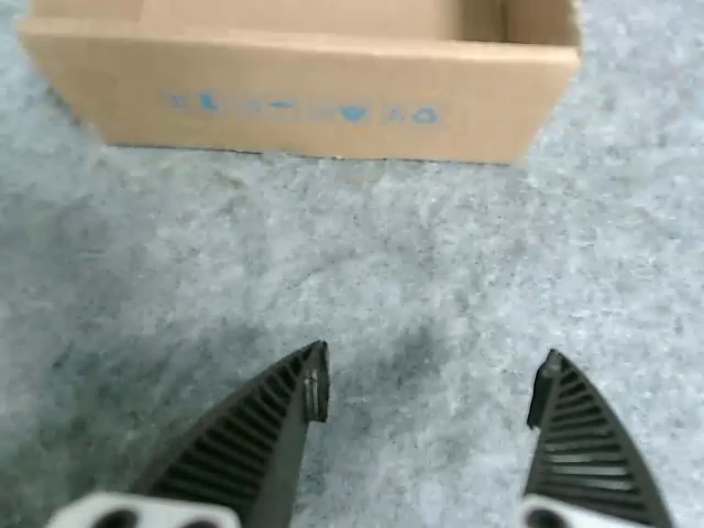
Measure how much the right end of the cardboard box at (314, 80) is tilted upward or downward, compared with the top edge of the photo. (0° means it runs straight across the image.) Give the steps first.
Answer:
Ends: right (576, 78); left (27, 82)
Result: 0 degrees
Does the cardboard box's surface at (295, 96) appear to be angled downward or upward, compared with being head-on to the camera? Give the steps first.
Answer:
Normal (right, down, forward): (-0.06, 0.93, -0.36)
Result: down
